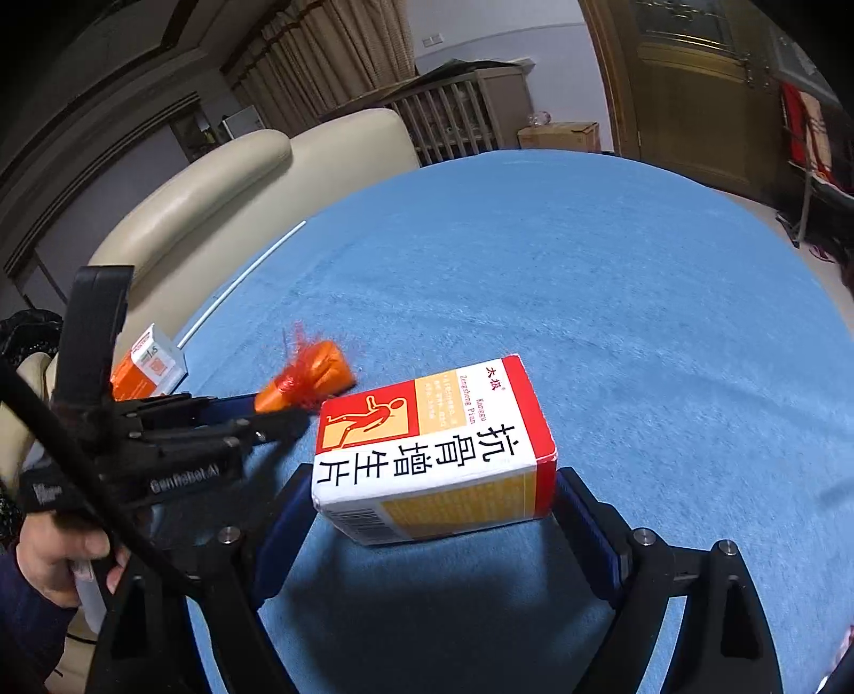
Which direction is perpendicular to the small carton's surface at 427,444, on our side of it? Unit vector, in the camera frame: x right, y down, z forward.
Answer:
[-0.23, -0.74, -0.64]
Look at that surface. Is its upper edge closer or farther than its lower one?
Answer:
Farther.
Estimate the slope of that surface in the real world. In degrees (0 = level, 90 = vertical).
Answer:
6°.
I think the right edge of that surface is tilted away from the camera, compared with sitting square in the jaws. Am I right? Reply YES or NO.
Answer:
NO
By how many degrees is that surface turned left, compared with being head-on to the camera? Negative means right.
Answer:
16
